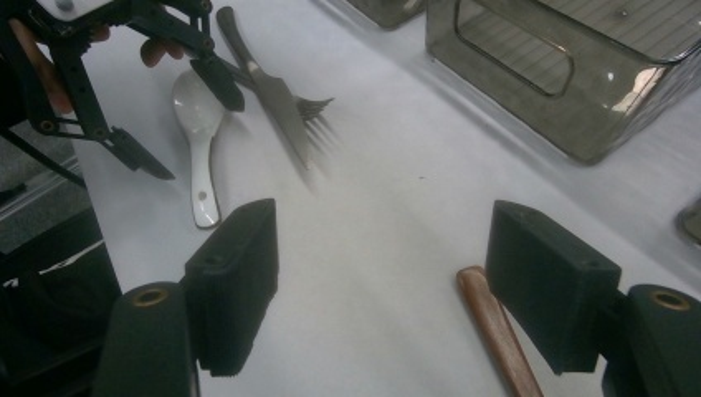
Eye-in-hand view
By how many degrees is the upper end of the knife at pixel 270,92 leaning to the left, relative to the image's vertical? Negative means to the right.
34
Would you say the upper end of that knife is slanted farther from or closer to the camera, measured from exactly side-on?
Farther.
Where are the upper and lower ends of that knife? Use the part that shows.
216,11 and 316,162
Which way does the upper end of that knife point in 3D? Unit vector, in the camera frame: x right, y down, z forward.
x=-0.48, y=-0.69, z=0.54
